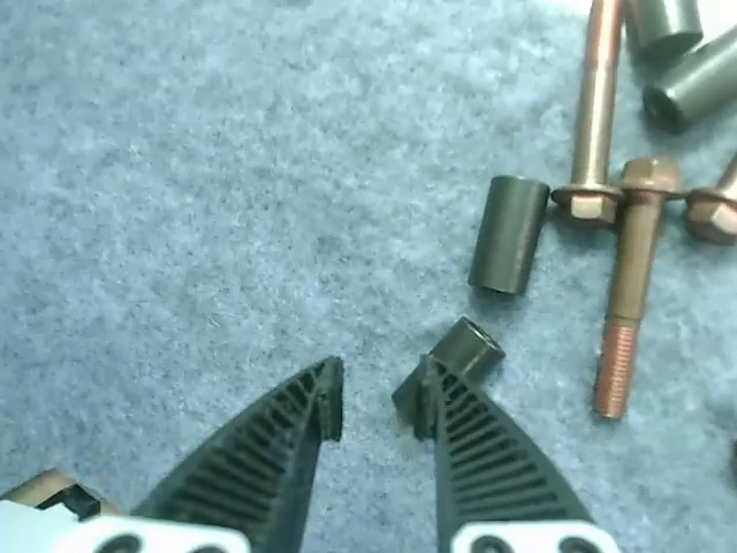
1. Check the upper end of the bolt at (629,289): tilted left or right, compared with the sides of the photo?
Right
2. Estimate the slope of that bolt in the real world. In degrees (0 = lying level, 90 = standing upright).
4°
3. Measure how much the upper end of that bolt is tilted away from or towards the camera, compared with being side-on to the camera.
Towards by 1°
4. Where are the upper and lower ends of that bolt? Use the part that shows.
(653,157) and (606,417)
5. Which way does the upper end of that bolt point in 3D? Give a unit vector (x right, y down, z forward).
(0.15, -0.99, -0.07)
